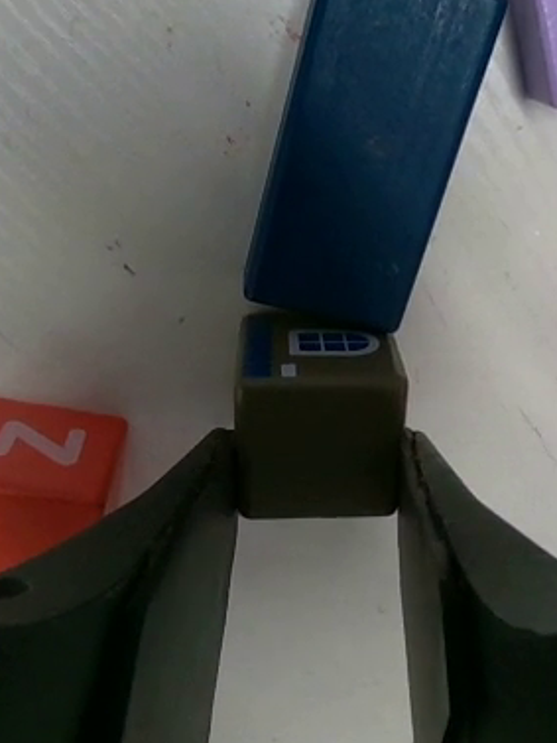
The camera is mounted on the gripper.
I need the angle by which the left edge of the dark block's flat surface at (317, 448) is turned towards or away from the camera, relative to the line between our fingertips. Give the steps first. Normal (right, down, forward): [0.01, 0.42, -0.91]
Line between the fingertips: [1.00, 0.01, -0.10]
Result: 6 degrees towards the camera
